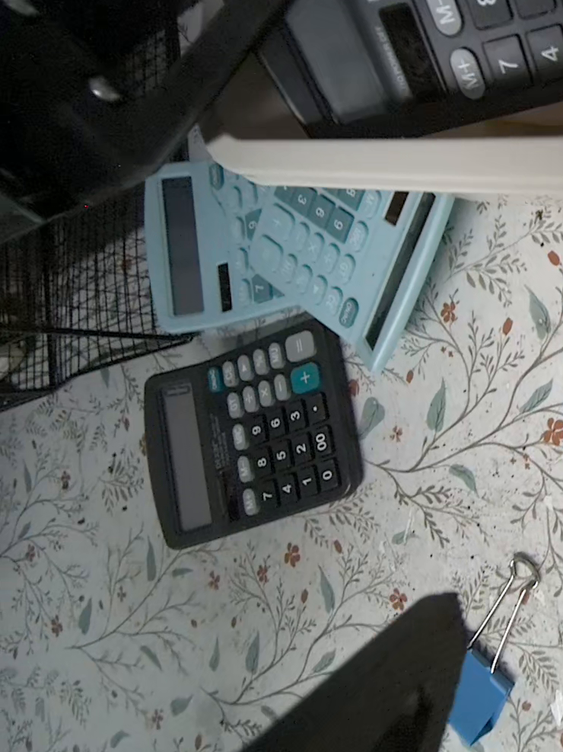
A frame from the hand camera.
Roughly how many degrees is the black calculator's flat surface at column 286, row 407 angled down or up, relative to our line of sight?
down by 3°
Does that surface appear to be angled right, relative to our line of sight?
no
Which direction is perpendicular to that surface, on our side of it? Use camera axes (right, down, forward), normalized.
[-0.77, 0.00, -0.64]
